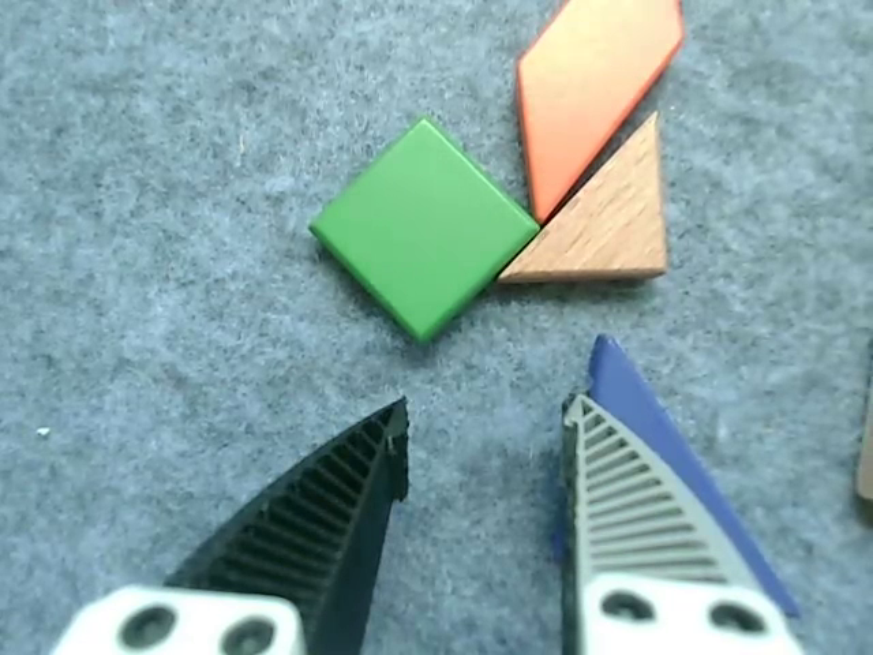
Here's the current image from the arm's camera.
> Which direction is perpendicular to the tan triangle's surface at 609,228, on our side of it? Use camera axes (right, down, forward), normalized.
x=-0.02, y=-0.11, z=-0.99
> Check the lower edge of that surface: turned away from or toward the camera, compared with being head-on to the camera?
toward the camera
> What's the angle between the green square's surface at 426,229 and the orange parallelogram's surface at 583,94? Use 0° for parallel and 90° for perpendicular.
3°
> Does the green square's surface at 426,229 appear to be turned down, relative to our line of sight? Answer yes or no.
no
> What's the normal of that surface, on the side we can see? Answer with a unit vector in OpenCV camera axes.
x=-0.04, y=-0.10, z=-0.99
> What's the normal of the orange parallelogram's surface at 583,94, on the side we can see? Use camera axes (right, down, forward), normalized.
x=-0.06, y=-0.06, z=-1.00
